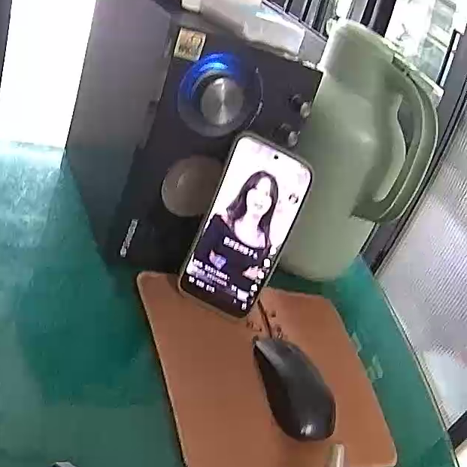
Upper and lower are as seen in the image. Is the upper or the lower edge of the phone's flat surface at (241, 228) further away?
the lower edge
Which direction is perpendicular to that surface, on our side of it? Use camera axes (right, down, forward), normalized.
x=0.02, y=0.36, z=-0.93
